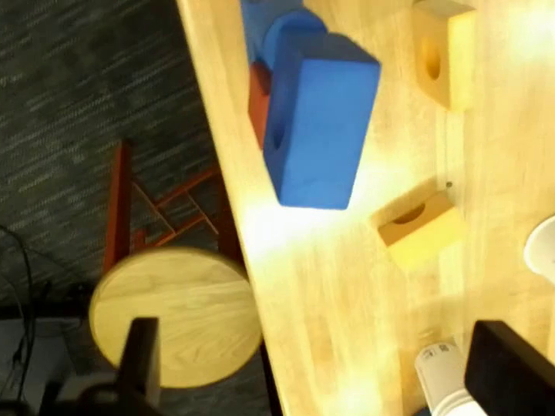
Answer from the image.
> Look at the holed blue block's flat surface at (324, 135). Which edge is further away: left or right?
right
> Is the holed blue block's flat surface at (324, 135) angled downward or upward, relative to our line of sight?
down
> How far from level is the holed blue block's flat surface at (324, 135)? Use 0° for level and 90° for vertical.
7 degrees
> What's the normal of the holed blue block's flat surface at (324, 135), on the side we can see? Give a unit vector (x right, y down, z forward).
(0.09, 0.39, -0.92)
